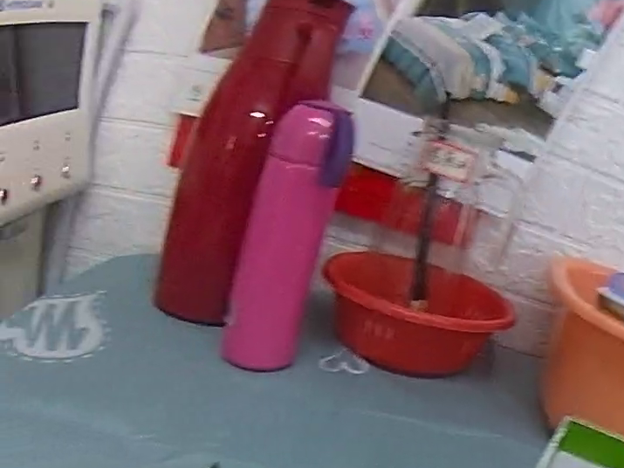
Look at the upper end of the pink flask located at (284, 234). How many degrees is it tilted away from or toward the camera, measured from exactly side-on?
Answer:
toward by 15°
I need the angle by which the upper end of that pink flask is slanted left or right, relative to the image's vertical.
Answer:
right by 15°
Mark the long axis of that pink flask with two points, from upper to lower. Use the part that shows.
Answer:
(326, 102) and (256, 370)
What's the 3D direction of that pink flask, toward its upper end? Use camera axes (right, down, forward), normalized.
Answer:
x=0.22, y=-0.95, z=-0.24
